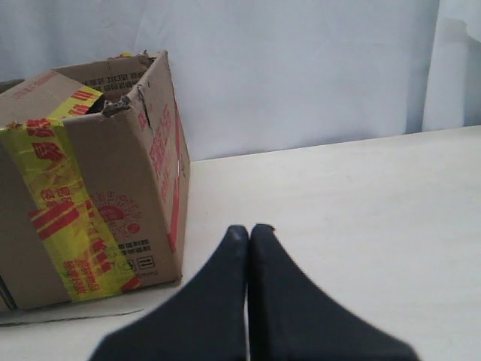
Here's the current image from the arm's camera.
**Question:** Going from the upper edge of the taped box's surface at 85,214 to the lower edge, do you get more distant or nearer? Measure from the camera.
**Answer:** More distant

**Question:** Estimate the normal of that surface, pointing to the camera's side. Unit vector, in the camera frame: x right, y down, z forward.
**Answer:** (0.14, 0.51, -0.85)

